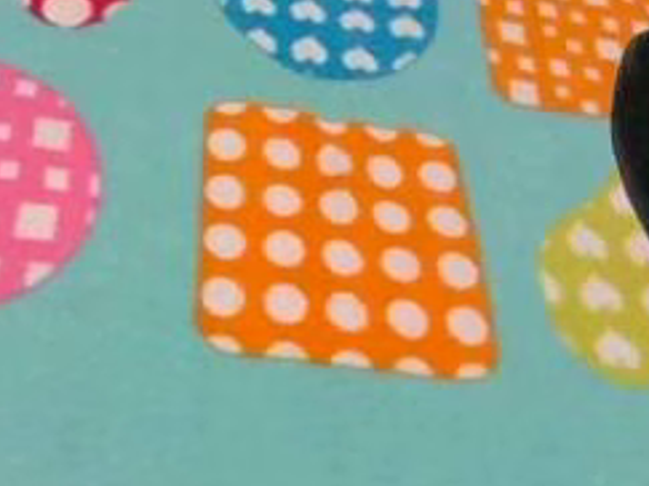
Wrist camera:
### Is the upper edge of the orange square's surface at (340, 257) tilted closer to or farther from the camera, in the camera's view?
farther

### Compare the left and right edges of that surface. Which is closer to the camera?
left

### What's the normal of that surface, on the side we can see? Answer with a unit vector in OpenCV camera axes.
x=0.28, y=-0.58, z=-0.77

